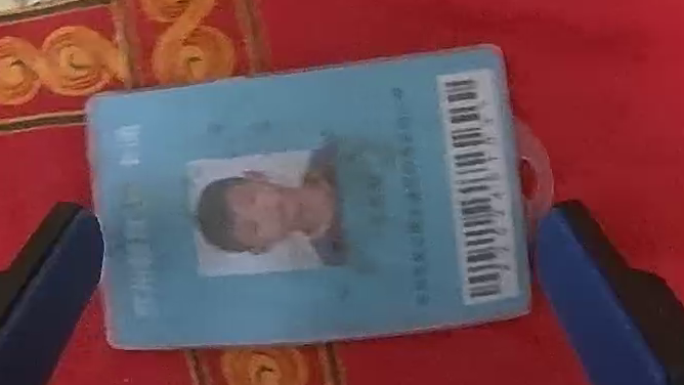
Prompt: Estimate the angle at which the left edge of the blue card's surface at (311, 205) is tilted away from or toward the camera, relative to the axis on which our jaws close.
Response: 5 degrees away from the camera

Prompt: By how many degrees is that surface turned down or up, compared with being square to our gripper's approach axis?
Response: 27 degrees up

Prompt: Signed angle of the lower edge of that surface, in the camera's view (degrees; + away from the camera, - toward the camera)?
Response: 3

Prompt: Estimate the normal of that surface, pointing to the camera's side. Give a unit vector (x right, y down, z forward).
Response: (-0.05, 0.04, -1.00)

